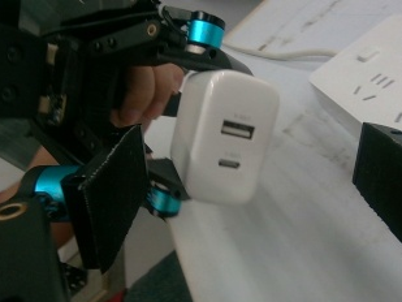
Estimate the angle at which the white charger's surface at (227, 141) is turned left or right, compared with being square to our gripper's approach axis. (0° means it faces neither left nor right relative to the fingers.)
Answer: Right by 8°.
